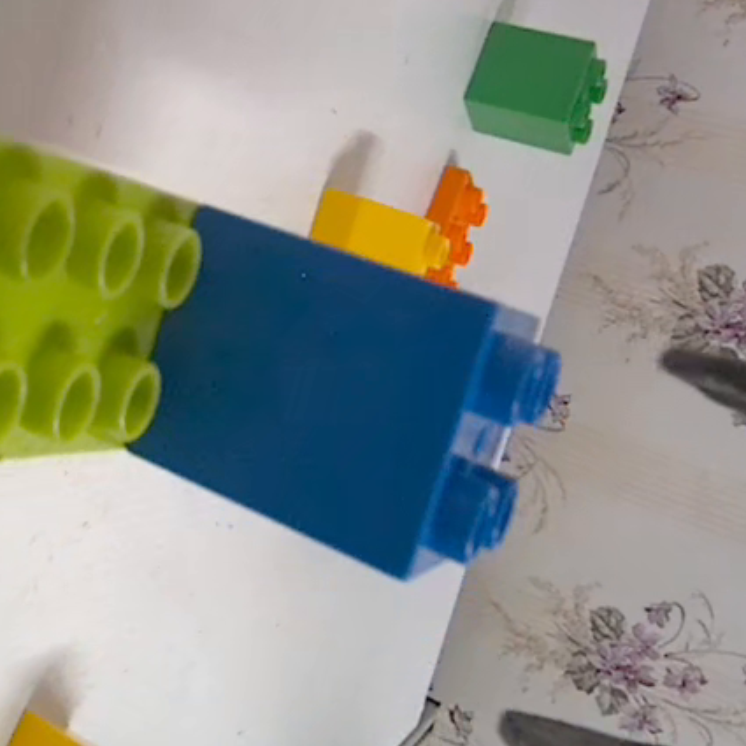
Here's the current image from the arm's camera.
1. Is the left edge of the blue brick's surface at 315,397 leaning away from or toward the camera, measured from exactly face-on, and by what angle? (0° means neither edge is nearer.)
away by 14 degrees
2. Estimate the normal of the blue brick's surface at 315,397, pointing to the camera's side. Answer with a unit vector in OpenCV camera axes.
[-0.20, 0.06, -0.98]
